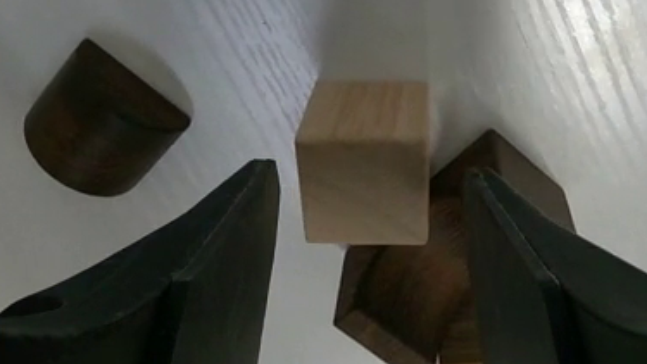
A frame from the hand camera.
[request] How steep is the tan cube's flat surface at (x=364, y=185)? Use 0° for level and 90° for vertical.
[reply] 7 degrees.
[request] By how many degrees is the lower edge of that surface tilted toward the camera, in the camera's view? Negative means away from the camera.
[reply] -31
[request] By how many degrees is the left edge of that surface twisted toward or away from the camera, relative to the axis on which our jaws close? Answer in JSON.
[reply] {"direction": "toward", "degrees": 2}
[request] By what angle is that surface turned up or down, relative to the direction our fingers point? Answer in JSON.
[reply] {"direction": "up", "degrees": 27}
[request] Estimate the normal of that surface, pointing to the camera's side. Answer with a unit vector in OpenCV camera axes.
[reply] (-0.03, 0.51, -0.86)
